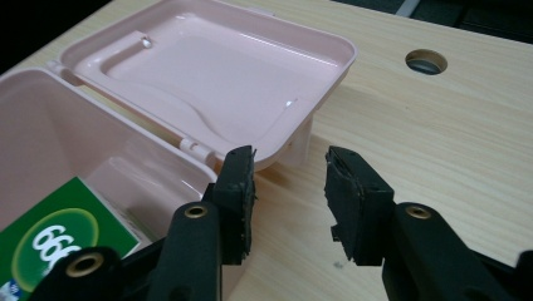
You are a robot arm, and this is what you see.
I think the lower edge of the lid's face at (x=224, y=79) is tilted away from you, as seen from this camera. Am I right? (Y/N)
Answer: N
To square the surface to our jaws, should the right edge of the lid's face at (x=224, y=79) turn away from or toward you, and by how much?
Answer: Turn it away from me by 3 deg.
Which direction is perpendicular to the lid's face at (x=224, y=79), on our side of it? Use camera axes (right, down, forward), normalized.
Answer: [-0.04, -0.58, -0.81]
